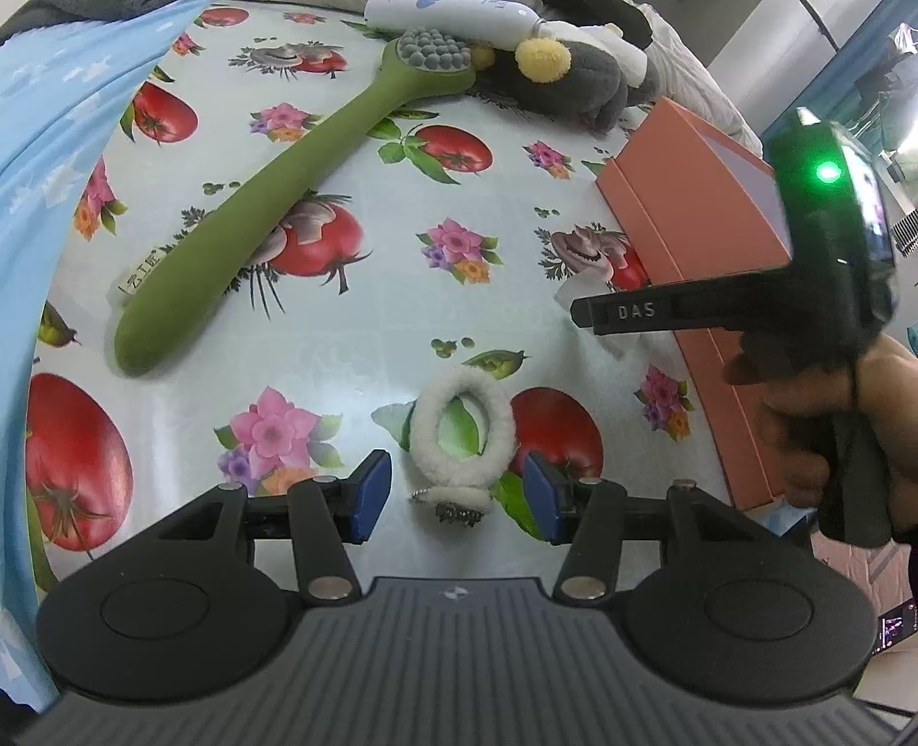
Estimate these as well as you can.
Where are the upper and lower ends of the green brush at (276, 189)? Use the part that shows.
(461, 39) and (128, 376)
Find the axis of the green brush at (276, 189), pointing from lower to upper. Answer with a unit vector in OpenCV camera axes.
(0.28, -0.80, 0.53)
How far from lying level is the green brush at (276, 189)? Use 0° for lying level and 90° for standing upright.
0 deg
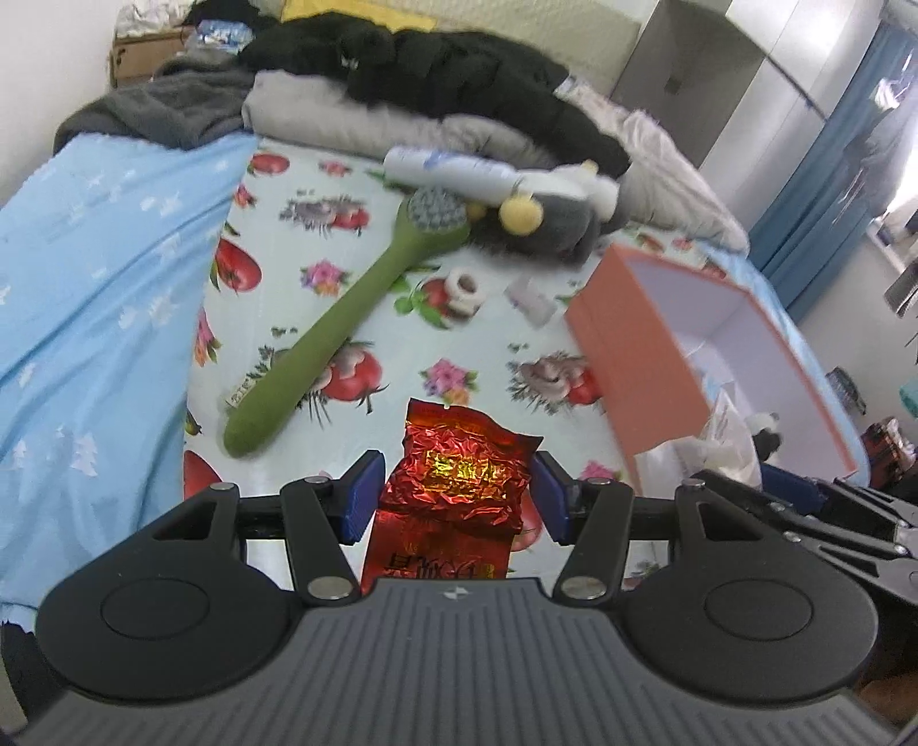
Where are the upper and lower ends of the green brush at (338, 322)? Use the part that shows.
(456, 196) and (231, 455)
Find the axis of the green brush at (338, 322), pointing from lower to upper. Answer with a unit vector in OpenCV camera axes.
(0.33, -0.66, 0.68)
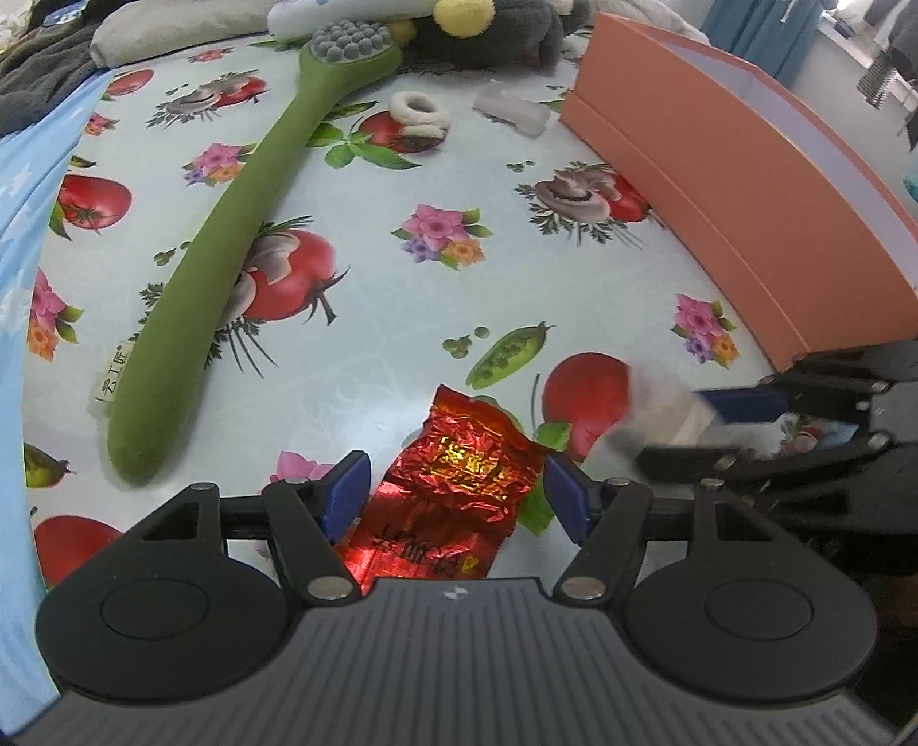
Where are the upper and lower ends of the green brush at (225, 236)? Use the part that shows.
(377, 22) and (132, 483)
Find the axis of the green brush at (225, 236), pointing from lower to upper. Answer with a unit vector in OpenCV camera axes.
(0.06, -0.88, 0.48)
